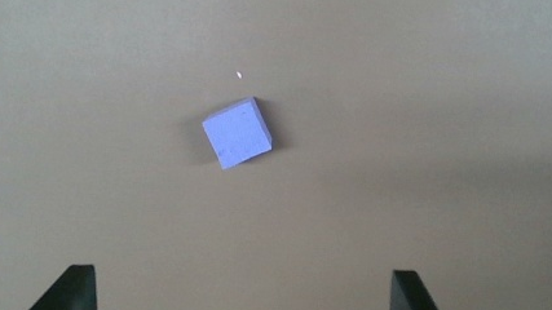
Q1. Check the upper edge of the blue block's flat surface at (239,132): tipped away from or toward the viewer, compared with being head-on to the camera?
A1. Toward the viewer.

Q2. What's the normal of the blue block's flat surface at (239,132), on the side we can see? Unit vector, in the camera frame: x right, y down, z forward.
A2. [-0.01, 0.20, -0.98]

